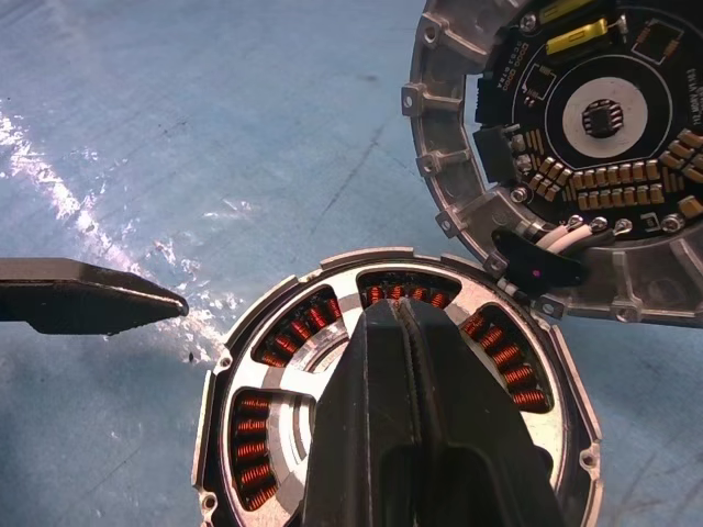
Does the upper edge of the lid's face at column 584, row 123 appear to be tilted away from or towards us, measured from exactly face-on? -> towards us
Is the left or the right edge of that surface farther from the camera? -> the left edge
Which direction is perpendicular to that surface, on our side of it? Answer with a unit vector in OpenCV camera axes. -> x=-0.69, y=0.39, z=-0.62
